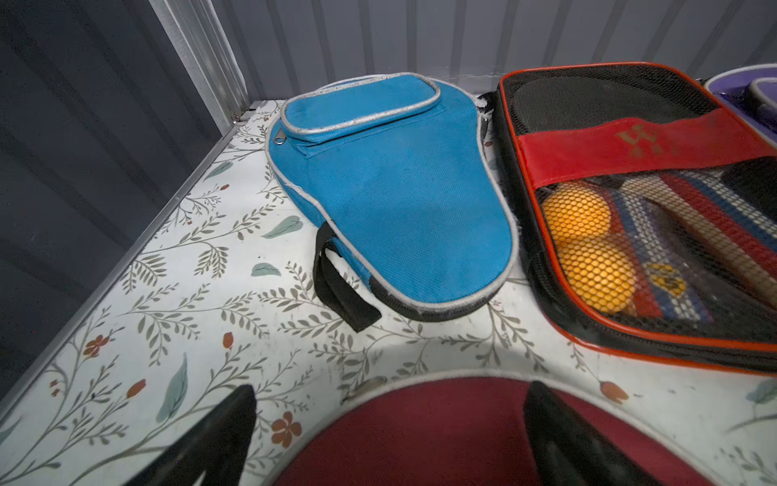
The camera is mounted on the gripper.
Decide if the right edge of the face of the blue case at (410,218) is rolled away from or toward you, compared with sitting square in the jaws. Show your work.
Normal (right, down, forward): x=-0.18, y=-0.56, z=-0.81
Line between the fingertips: x=1.00, y=0.00, z=0.00
Result: Toward
